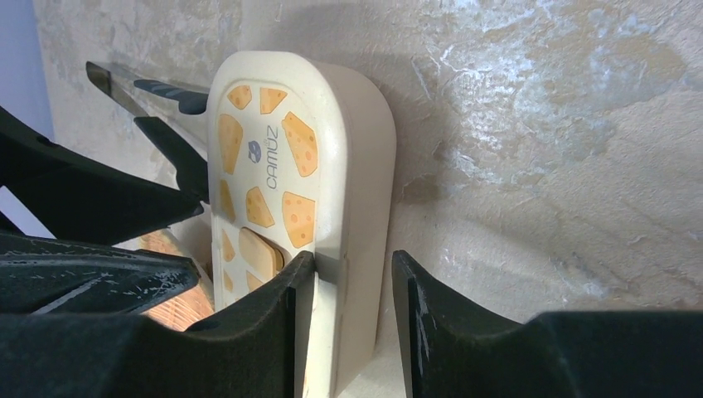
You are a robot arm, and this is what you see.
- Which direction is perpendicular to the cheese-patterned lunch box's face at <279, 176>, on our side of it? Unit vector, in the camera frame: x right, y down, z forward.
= x=-0.65, y=0.19, z=-0.74
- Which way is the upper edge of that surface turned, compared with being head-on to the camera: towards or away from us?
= towards us
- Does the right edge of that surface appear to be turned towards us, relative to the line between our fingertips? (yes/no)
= yes
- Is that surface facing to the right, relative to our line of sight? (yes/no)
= no
